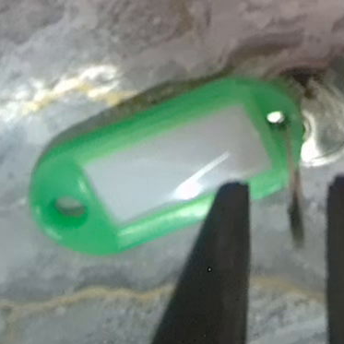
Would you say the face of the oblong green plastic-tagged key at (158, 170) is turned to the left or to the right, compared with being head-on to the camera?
To the left

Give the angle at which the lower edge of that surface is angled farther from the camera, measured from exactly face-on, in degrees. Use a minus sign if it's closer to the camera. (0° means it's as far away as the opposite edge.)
43

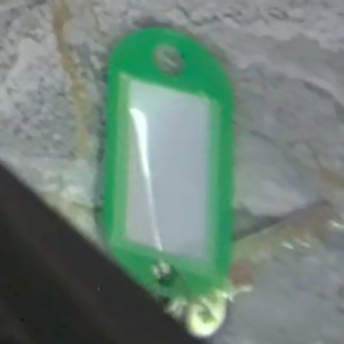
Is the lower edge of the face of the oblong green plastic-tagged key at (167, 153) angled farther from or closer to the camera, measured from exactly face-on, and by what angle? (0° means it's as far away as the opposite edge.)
0°

